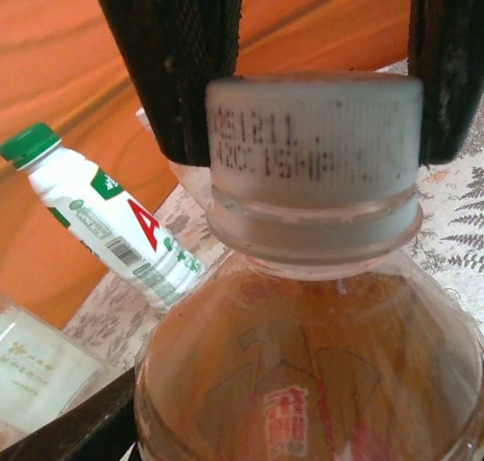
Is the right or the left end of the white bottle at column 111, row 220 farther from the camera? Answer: the right end
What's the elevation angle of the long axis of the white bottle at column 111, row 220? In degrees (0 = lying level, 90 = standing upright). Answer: 86°
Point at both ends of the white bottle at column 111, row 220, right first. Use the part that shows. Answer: column 189, row 291 and column 16, row 135
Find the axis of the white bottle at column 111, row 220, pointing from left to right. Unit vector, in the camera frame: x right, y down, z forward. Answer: (0.61, 0.69, 0.38)
